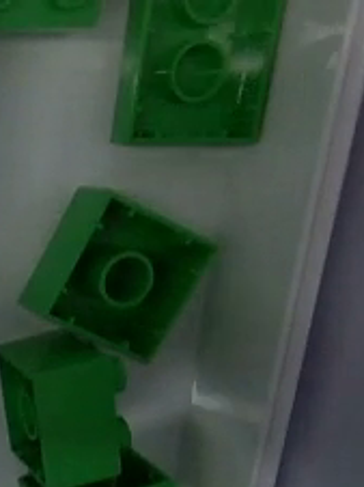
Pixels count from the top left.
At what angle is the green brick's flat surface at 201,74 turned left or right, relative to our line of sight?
20° right
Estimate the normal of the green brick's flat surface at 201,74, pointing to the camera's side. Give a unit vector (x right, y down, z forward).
(0.34, 0.18, -0.92)
